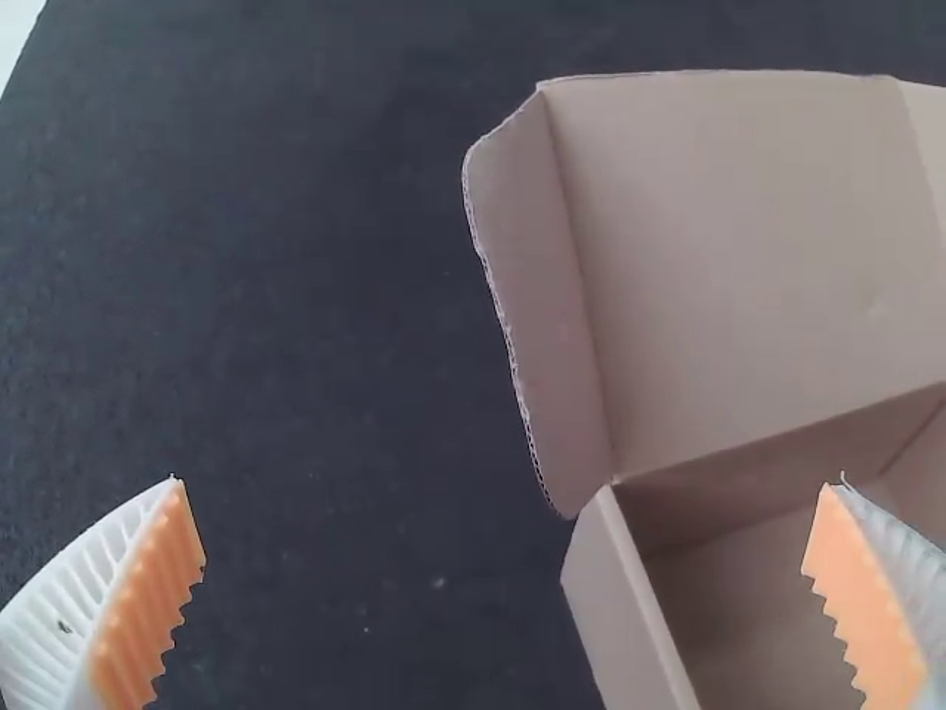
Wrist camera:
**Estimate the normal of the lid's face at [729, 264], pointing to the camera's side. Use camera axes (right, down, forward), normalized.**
x=0.22, y=-0.04, z=-0.98

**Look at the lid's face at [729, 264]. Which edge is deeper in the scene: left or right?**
Right.

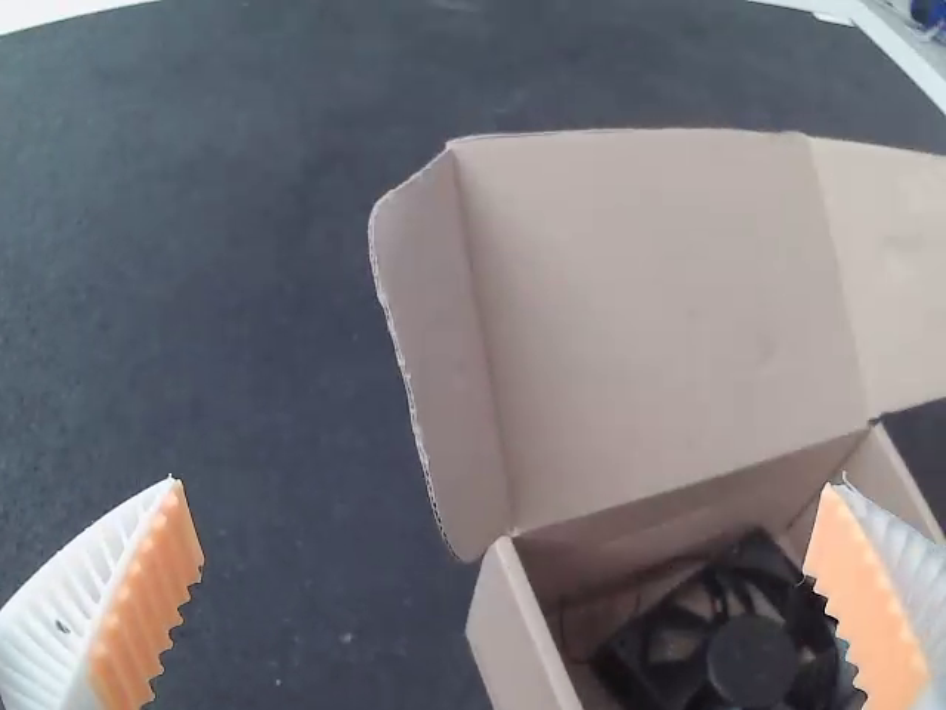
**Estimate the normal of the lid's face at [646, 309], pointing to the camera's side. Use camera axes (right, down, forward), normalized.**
x=0.32, y=-0.11, z=-0.94

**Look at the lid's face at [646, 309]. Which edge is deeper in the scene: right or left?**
Right.

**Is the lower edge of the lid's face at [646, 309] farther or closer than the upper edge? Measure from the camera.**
Closer.

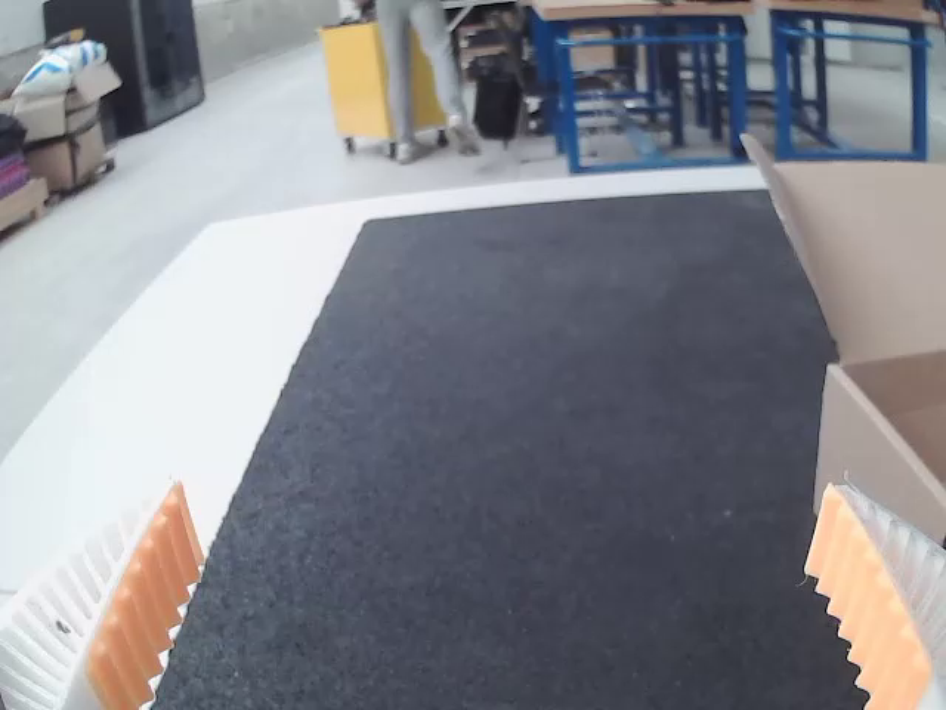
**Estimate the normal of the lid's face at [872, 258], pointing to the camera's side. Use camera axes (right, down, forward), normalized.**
x=-0.05, y=-0.48, z=-0.88

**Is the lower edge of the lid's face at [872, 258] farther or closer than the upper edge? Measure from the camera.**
Closer.

